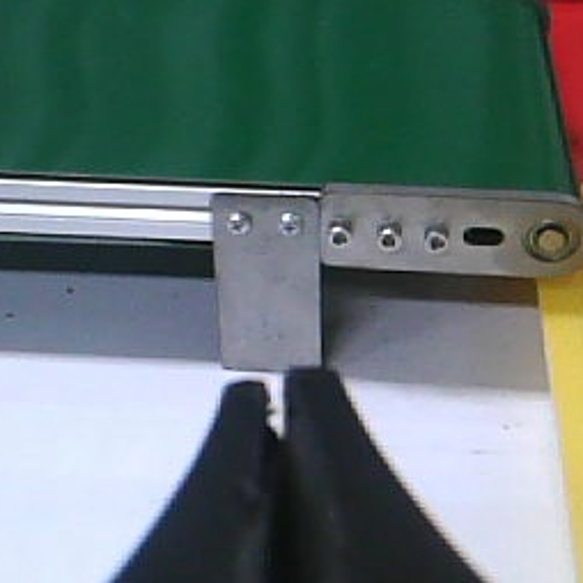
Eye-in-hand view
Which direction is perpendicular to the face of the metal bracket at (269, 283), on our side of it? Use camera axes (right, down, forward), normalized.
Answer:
(-0.12, 0.61, -0.79)
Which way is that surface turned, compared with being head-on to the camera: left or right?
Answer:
left
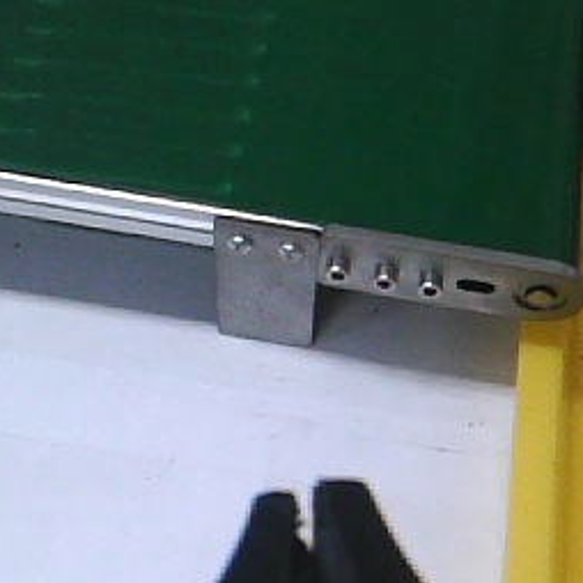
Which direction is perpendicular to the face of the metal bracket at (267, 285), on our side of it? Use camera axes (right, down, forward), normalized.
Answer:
(-0.18, 0.84, -0.52)
